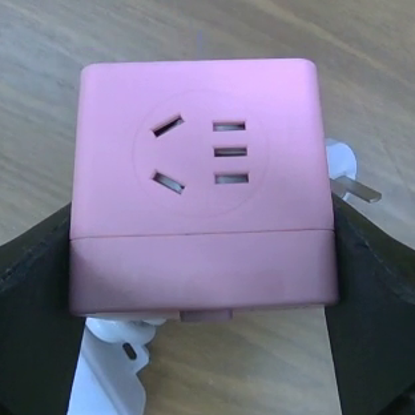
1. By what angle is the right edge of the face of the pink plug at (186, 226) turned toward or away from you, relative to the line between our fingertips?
away by 1 degree
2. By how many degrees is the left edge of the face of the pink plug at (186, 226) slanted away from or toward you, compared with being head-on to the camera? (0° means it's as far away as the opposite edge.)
away by 4 degrees
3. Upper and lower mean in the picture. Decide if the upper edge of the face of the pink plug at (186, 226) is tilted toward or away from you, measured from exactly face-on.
away
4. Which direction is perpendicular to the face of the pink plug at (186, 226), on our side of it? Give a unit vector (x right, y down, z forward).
[-0.03, -0.26, -0.96]
